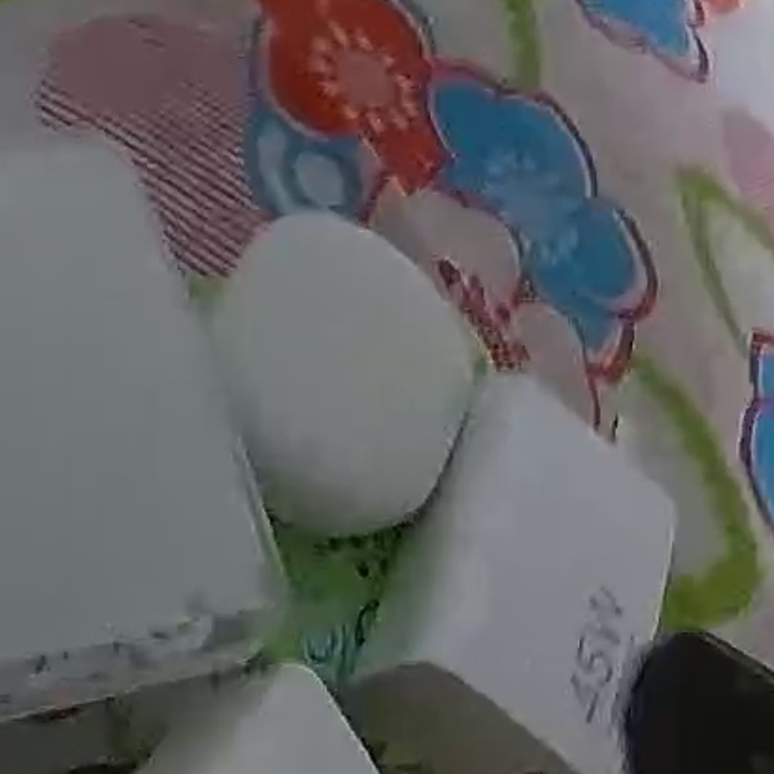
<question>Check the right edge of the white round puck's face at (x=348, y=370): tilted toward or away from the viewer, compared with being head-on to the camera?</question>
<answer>Away.</answer>
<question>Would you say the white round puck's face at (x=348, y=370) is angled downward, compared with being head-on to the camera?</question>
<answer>No.</answer>
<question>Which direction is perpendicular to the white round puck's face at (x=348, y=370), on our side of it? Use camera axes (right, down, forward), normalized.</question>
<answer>(0.52, -0.37, -0.77)</answer>
